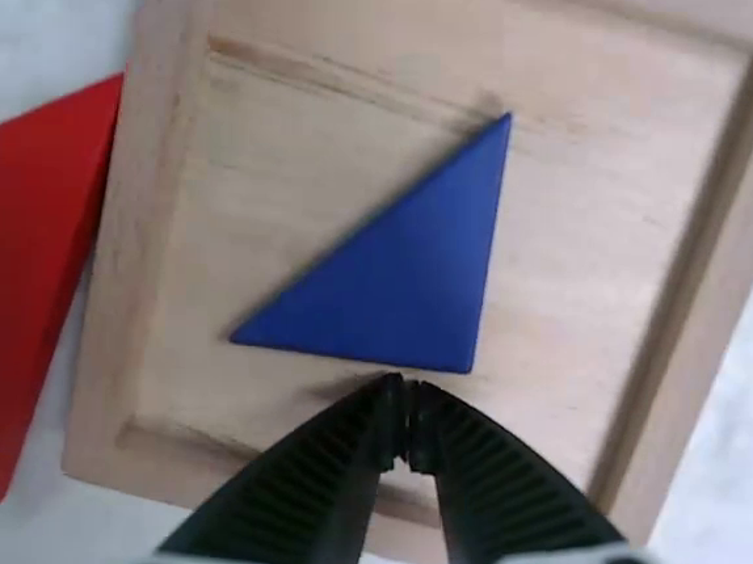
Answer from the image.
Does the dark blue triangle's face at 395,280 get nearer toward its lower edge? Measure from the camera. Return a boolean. False
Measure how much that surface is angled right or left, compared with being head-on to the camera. 4 degrees left
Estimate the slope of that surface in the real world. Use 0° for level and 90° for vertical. 1 degree
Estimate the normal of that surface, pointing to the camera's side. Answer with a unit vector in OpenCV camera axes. [-0.09, 0.20, -0.98]
